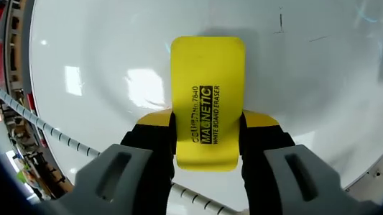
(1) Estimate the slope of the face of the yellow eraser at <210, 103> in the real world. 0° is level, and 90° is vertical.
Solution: 3 degrees
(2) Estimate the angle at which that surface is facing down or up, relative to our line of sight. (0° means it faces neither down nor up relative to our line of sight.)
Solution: 18 degrees down
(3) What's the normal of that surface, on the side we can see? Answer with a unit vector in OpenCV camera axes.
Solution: (-0.11, 0.33, -0.94)
